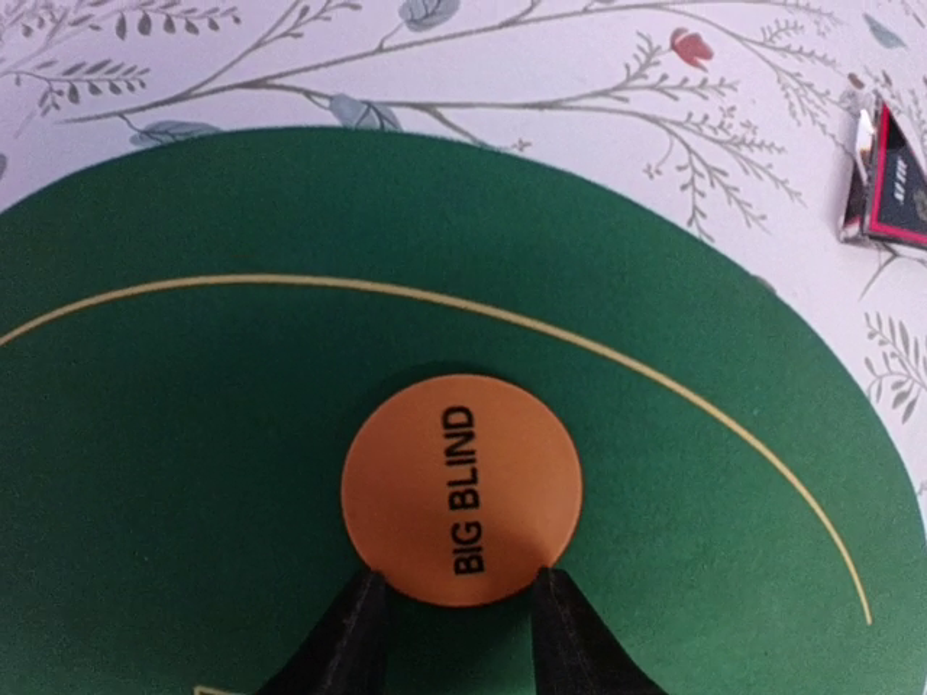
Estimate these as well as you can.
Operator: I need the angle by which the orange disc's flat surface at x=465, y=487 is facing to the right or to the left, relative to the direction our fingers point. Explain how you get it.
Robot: Normal (right, down, forward): (0.08, -0.09, -0.99)
Fingers: (0.00, -0.44, 0.90)
Result: to the right by 5°
